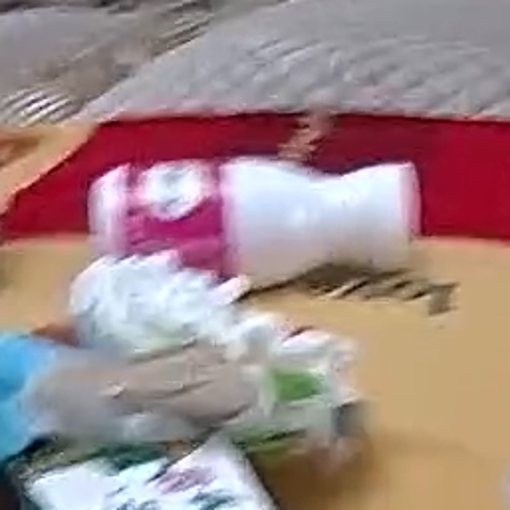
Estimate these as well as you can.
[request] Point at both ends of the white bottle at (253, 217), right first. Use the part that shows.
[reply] (415, 233) and (90, 208)
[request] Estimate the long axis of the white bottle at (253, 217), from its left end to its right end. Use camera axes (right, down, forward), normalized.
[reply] [0.99, 0.08, 0.13]
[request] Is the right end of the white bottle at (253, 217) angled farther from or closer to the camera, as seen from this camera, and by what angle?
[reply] 7° farther from the camera
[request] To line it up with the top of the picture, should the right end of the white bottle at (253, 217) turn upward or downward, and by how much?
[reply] turn it 4° upward
